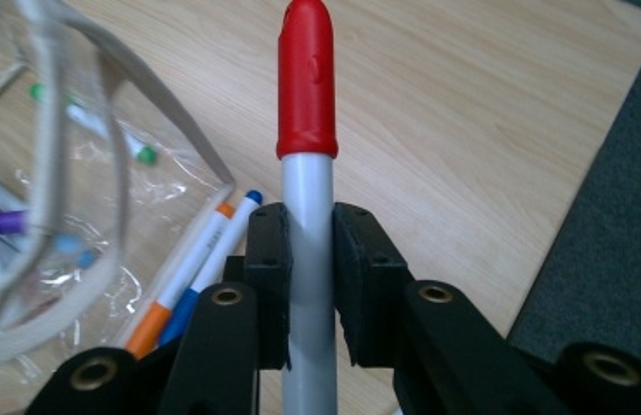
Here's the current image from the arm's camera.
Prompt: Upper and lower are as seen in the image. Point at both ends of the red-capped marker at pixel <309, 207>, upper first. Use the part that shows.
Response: <301, 0> and <317, 414>

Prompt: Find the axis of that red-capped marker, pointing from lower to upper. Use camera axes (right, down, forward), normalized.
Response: (-0.04, -0.99, 0.16)

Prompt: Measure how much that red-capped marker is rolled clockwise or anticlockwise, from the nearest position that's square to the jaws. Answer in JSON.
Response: {"direction": "anticlockwise", "degrees": 2}

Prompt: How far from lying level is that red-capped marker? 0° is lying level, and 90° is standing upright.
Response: 9°

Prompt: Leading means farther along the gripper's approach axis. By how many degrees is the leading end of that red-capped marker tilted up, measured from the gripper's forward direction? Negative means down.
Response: 63

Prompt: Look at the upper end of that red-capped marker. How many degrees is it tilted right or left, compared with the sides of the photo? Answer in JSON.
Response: {"direction": "left", "degrees": 2}

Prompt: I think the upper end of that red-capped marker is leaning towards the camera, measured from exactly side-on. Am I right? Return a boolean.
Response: false

